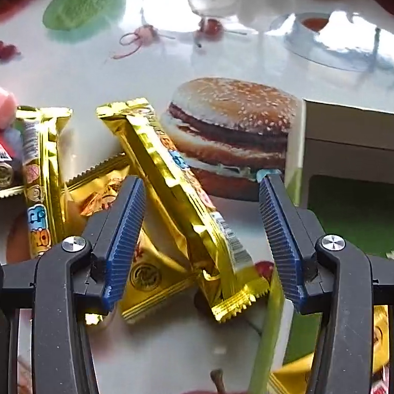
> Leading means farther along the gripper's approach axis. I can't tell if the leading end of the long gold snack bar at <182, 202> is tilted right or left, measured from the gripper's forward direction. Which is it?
Left.
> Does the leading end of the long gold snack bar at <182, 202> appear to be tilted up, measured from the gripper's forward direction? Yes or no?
Yes.
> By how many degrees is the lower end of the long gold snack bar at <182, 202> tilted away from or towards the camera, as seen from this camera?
21° towards the camera.
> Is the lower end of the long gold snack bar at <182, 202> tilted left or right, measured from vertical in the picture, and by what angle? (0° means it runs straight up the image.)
33° right.
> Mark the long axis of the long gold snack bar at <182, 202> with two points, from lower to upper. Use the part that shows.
<252, 303> and <117, 96>
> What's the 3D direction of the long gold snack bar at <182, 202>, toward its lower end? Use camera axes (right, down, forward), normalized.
(0.53, 0.79, -0.30)
